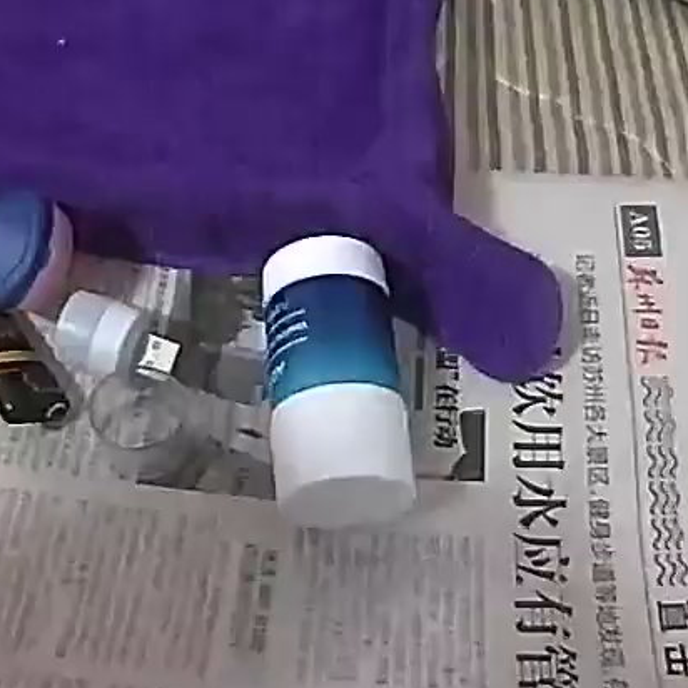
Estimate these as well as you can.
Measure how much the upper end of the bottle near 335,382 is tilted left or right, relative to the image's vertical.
6° left
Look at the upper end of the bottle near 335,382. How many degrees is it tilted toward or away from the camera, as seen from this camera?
27° away
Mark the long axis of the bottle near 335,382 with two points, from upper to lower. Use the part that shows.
320,236 and 350,527
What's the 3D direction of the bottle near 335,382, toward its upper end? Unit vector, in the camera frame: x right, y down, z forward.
x=-0.10, y=-0.87, z=0.48
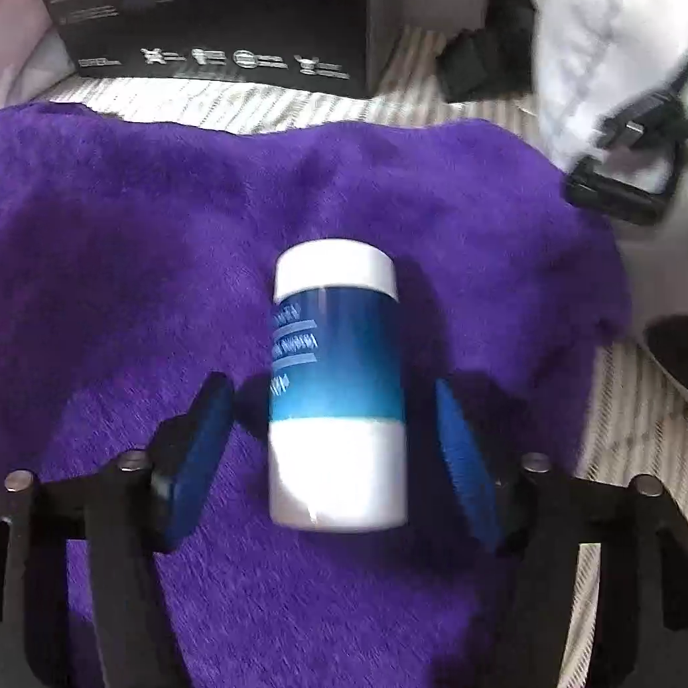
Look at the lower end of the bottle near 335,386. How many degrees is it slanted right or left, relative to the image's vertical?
1° left
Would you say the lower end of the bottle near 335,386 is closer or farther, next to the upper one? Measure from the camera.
Closer
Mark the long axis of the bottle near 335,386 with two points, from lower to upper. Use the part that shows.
332,531 and 338,239
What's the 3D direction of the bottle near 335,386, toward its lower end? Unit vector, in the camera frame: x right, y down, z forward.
x=-0.02, y=0.96, z=-0.29
